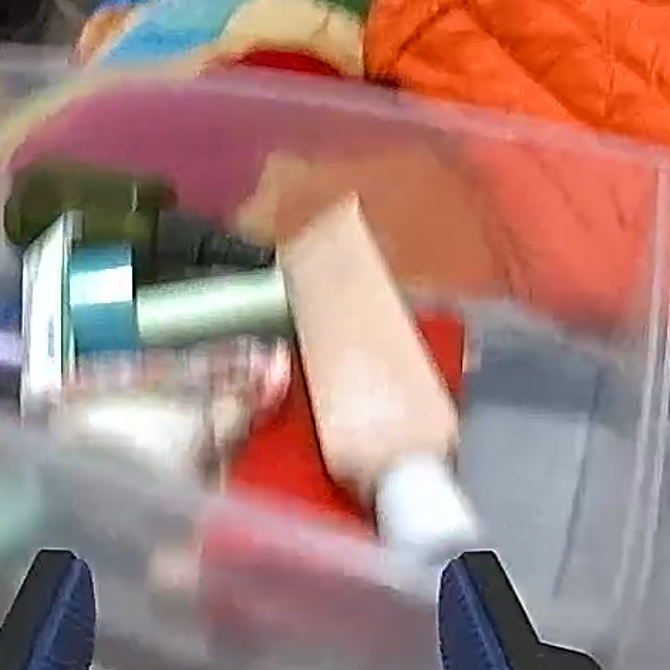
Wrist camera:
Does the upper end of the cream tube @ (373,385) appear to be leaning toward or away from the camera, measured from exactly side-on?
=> away
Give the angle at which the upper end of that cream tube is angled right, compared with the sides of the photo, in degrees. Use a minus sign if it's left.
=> -17
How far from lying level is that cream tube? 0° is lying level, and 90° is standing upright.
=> 1°
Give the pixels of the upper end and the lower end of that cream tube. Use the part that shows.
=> (317,208) and (425,564)
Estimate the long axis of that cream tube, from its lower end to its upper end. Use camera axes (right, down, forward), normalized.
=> (-0.19, -0.68, 0.71)
